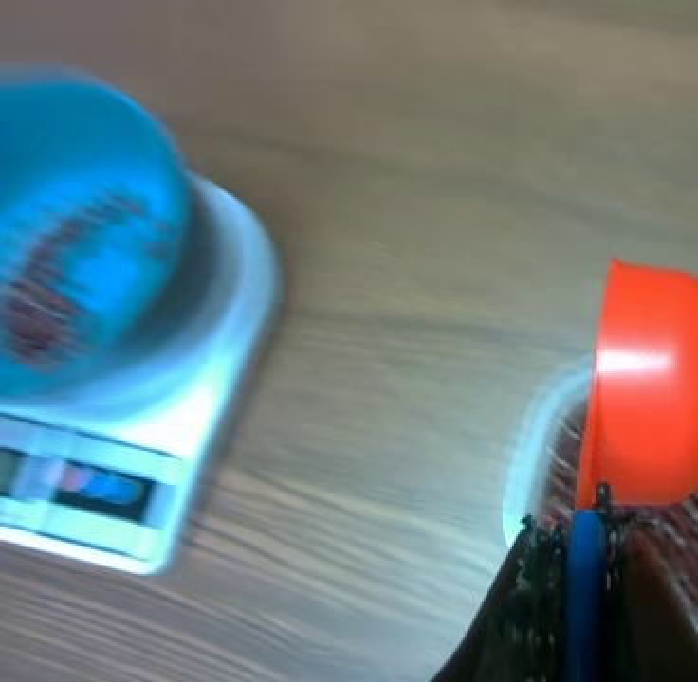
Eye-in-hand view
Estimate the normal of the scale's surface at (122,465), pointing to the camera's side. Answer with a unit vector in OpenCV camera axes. x=-0.41, y=-0.22, z=-0.89
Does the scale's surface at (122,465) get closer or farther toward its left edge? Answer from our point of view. farther
